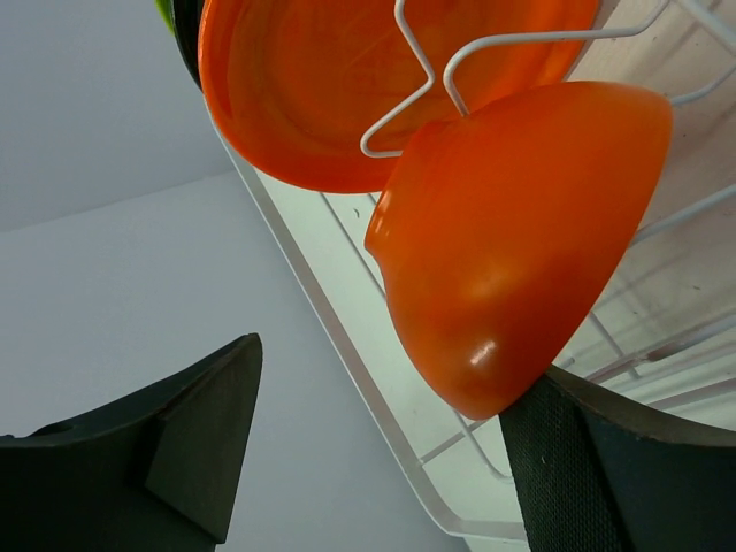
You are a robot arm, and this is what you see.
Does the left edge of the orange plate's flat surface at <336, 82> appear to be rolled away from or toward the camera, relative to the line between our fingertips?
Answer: toward
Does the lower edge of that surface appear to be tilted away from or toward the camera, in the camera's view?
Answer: away
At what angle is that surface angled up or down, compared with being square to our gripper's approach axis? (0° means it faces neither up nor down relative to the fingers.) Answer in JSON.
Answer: {"direction": "down", "degrees": 13}
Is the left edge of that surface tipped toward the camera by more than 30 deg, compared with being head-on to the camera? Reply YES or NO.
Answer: NO
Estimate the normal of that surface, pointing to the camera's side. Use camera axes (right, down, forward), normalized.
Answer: (0.23, 0.86, -0.46)
